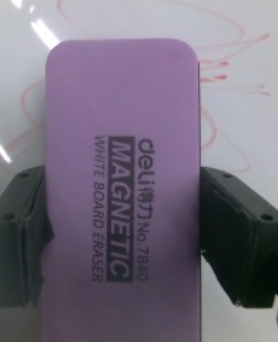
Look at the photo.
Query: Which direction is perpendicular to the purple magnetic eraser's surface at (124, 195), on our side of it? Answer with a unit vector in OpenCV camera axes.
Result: [0.09, 0.01, -1.00]
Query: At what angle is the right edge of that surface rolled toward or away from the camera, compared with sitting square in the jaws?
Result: Toward the camera by 4°
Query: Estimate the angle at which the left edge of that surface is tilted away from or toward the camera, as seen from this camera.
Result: Toward the camera by 2°
